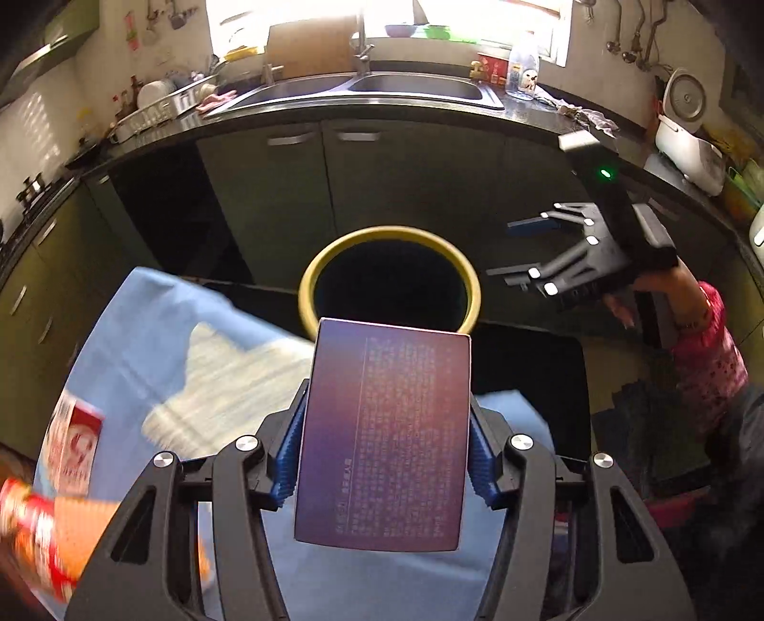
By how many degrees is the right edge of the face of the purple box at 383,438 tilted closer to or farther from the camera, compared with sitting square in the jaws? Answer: Farther by 3°
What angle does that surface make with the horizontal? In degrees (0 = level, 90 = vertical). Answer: 9°
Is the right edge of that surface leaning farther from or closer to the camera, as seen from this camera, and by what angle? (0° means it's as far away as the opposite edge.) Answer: Farther by 5°
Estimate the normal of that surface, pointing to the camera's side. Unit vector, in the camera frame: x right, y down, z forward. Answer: x=0.08, y=-0.46, z=-0.88
